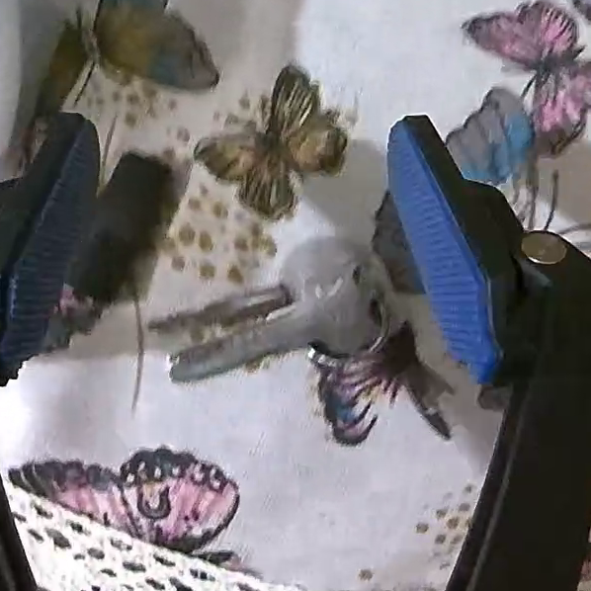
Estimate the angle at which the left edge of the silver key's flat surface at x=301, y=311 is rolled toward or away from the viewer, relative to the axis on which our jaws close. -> away by 4°
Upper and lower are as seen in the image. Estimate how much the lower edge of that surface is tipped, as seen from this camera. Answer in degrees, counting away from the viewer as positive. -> -8
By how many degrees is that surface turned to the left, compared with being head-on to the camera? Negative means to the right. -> -2
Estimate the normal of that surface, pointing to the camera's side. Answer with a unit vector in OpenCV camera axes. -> (0.02, -0.16, -0.99)
